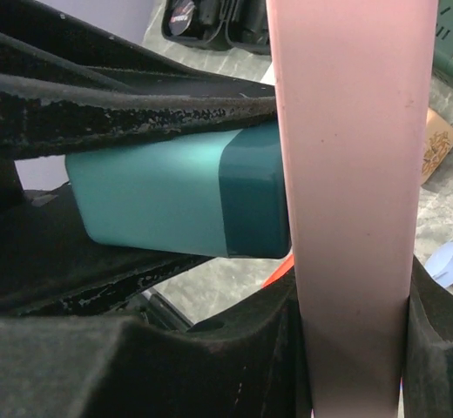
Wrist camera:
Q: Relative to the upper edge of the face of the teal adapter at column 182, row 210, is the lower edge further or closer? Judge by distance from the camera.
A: Further.
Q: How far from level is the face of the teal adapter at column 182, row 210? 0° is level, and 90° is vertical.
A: 42°.
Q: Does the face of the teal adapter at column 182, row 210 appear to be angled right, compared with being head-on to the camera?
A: No.
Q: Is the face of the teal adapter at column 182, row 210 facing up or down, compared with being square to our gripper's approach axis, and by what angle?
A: Up by 24°.
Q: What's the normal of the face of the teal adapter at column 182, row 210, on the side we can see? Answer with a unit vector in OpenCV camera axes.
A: (-0.37, 0.44, -0.82)
